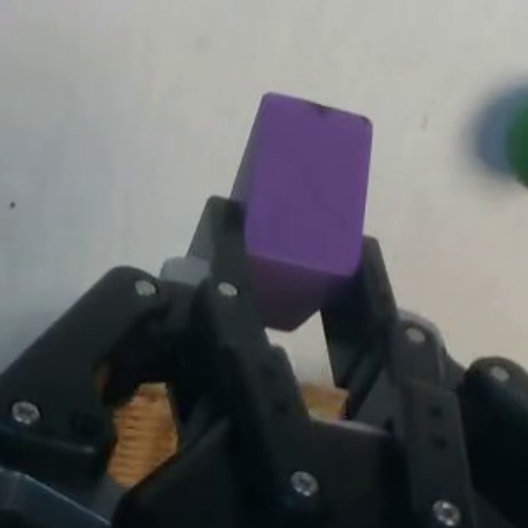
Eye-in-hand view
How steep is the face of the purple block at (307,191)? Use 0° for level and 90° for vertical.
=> 51°.
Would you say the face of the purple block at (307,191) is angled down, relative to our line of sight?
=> No.
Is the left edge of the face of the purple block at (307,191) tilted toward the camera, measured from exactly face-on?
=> Yes.
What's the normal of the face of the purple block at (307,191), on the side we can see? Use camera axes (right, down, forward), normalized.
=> x=0.21, y=-0.47, z=-0.86
